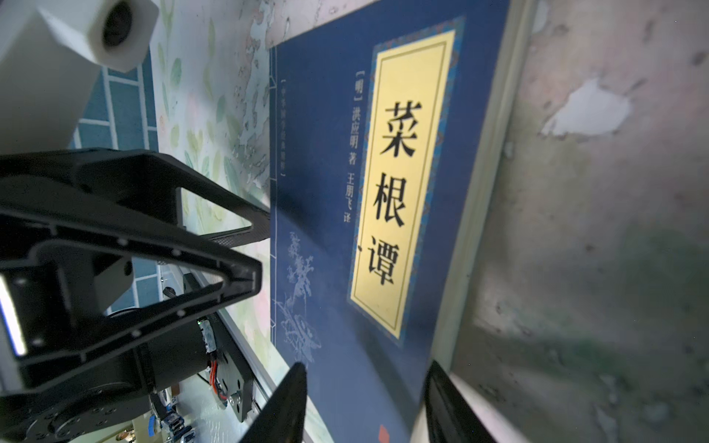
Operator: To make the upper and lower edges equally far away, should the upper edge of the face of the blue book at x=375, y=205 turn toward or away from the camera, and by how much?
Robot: Turn it 1° away from the camera.
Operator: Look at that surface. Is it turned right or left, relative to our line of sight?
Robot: Left.
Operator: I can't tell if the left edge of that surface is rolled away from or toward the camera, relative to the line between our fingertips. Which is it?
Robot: Away from the camera.
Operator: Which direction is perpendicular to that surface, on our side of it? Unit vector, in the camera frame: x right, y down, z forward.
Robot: (-0.71, 0.06, -0.70)
